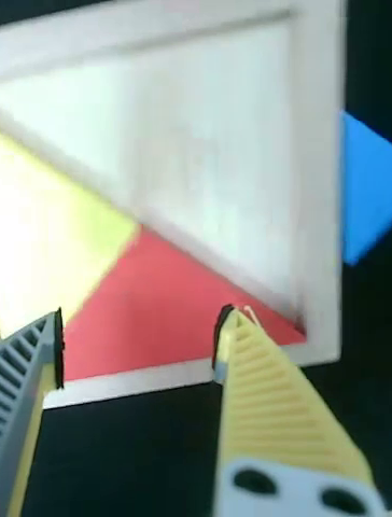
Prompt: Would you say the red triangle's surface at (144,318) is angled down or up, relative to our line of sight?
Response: Down

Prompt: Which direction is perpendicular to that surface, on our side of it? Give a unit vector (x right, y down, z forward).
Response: (0.18, 0.40, -0.90)

